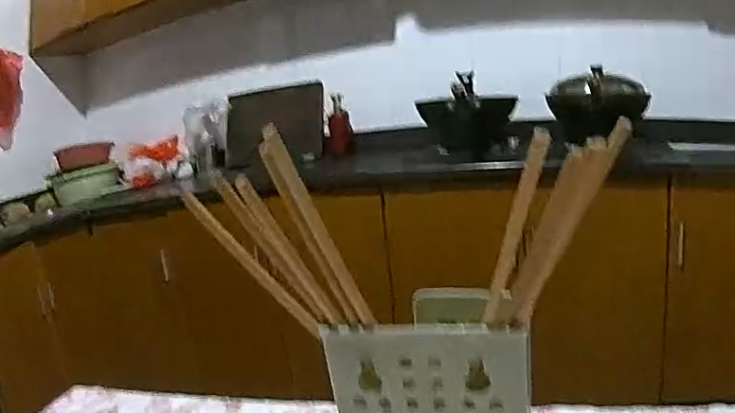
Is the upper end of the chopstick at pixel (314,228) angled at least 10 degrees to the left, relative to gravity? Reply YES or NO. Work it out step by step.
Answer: Ends: upper (264,126); lower (367,328)
Axis, lower to upper (right, down, forward): [-0.38, -0.83, -0.41]
Up: [-0.10, -0.99, -0.14]
Result: YES
